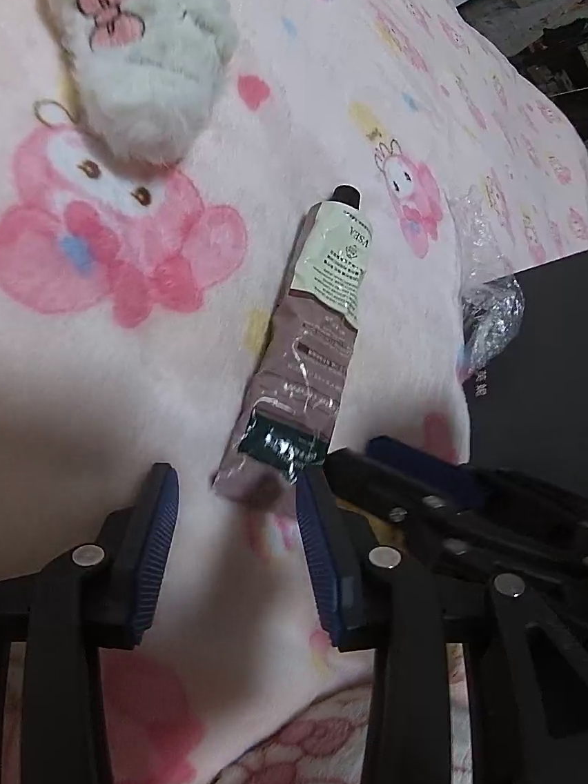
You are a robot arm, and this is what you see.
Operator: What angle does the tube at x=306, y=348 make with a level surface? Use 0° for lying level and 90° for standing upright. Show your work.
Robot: Ends: upper x=349, y=185; lower x=255, y=510
Axis, lower to upper (right, down, forward): (0.27, -0.91, 0.32)
Up: (0.72, -0.05, -0.69)
Result: 1 degree
